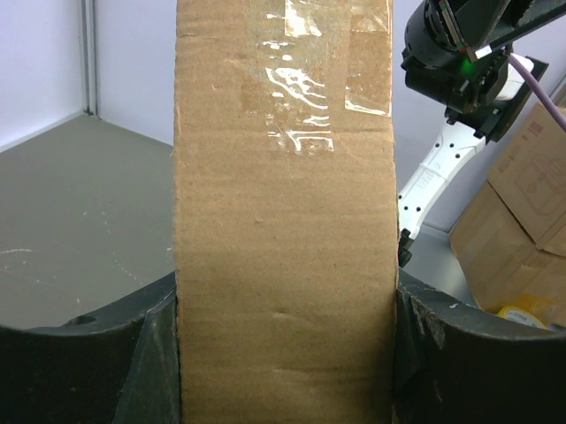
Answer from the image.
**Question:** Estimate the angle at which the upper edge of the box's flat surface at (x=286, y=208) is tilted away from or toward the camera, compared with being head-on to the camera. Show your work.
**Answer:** Normal (right, down, forward): x=0.03, y=0.02, z=-1.00
Result: 1° toward the camera

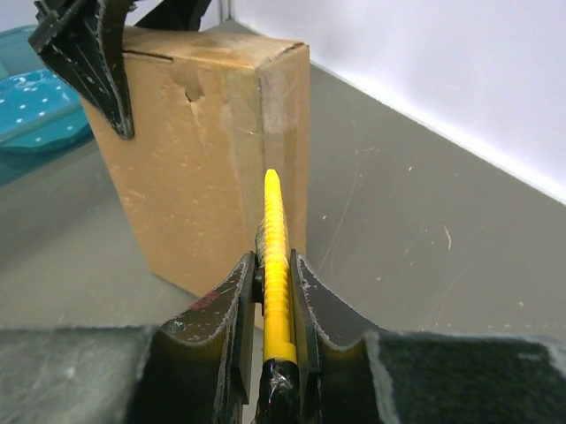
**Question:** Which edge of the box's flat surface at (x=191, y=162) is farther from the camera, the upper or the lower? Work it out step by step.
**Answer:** Normal (right, down, forward): x=-0.46, y=0.58, z=-0.68
Result: The lower edge

